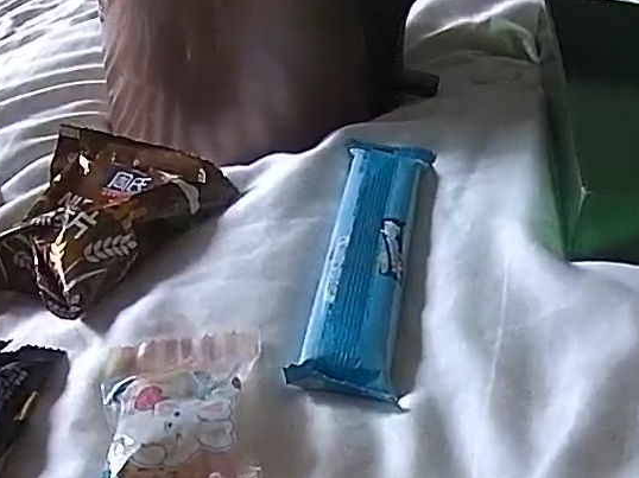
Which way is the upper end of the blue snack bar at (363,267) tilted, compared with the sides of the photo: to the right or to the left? To the right
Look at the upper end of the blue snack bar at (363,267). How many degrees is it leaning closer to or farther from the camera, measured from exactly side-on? Farther from the camera by 49 degrees
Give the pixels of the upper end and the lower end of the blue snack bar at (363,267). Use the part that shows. (389,141) and (339,395)
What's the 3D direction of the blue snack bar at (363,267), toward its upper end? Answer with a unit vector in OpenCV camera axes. [0.16, -0.65, 0.75]
